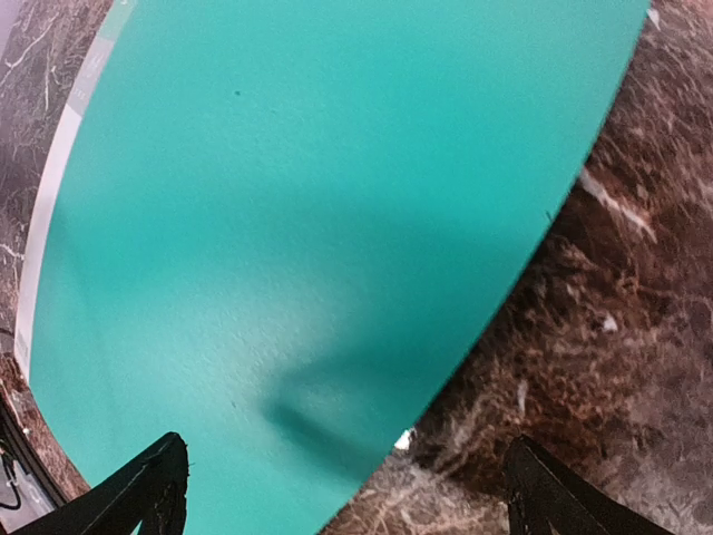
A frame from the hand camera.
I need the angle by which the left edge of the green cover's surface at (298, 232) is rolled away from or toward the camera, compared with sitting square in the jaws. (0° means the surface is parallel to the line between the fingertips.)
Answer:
Away by 21 degrees.
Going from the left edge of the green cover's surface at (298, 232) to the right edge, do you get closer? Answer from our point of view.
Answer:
Yes.
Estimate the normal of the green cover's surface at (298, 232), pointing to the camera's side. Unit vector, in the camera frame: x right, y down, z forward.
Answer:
[-0.33, 0.04, -0.94]
